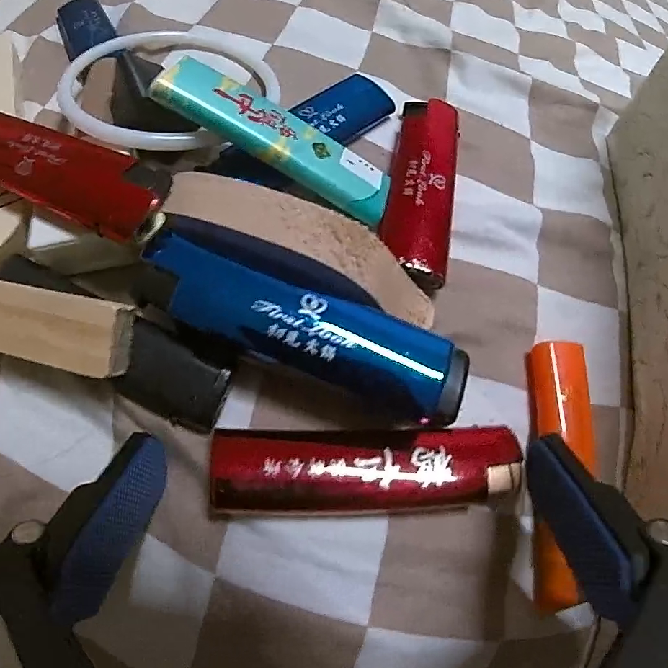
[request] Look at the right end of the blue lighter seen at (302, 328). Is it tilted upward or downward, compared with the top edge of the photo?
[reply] down
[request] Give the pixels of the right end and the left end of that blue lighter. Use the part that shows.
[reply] (465, 395) and (140, 258)
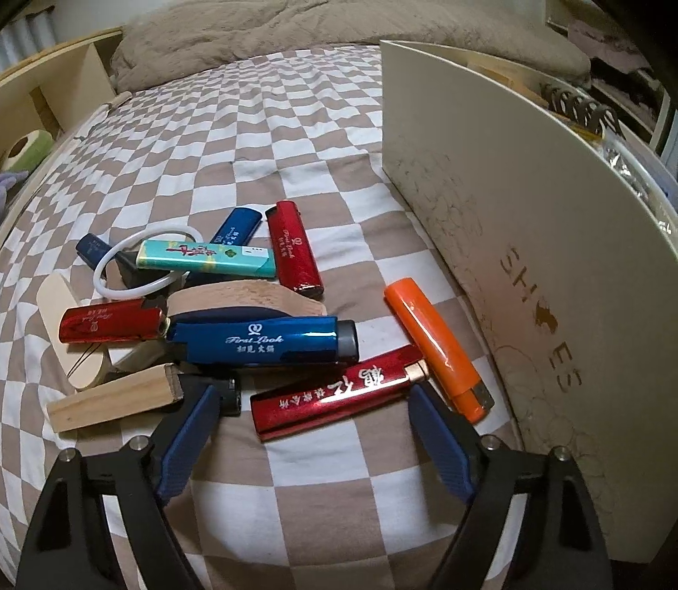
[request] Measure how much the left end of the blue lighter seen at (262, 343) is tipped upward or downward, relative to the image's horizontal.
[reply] down by 2 degrees
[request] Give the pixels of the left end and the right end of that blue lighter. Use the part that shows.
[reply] (167, 345) and (358, 337)
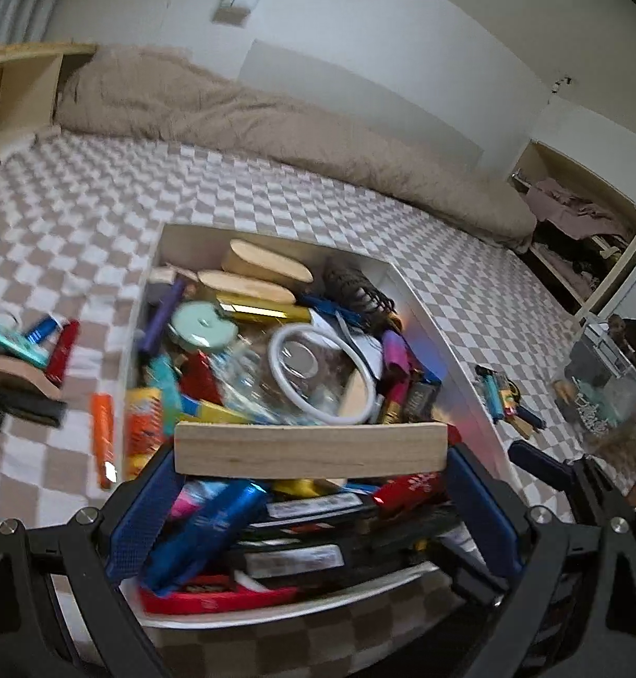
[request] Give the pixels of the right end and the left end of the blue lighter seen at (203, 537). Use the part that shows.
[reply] (259, 483) and (147, 587)
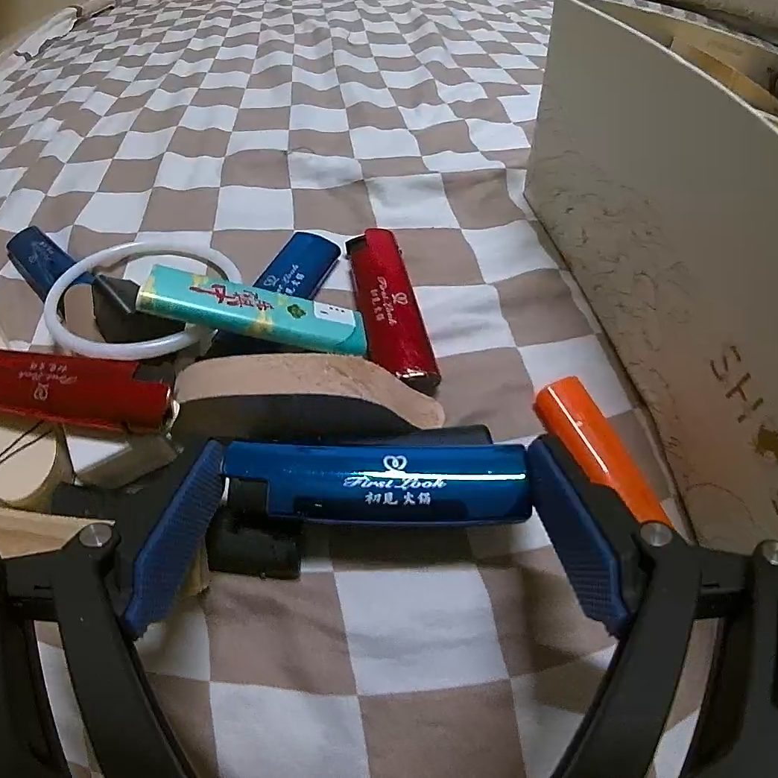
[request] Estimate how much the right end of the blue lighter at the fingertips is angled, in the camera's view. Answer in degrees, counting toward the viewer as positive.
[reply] 1
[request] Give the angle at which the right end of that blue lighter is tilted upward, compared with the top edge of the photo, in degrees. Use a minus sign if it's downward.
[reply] -3
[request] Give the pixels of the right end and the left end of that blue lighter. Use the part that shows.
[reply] (531, 489) and (222, 472)
